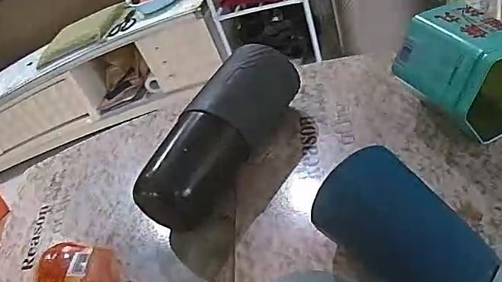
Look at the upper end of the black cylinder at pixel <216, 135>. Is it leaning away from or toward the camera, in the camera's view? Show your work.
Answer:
Ends: upper <282, 54>; lower <157, 222>
Axis, lower to upper (right, down, forward): (0.51, -0.75, 0.43)
Result: Away
